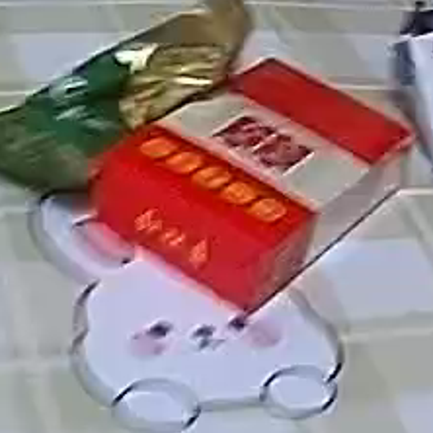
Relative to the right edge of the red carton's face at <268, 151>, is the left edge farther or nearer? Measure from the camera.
nearer

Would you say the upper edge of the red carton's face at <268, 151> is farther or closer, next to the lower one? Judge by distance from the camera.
farther

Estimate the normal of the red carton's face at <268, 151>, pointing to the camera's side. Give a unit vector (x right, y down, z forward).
(0.19, -0.77, -0.60)

